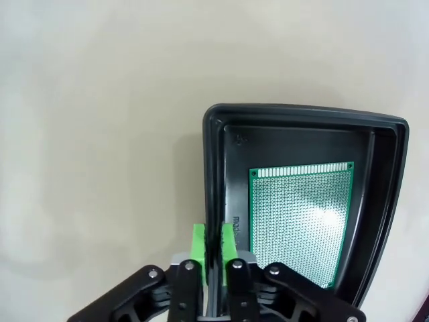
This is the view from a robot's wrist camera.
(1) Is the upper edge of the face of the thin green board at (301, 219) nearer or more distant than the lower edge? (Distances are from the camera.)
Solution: nearer
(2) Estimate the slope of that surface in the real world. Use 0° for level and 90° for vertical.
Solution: 0 degrees
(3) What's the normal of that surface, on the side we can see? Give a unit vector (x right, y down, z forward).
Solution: [0.03, 0.24, -0.97]
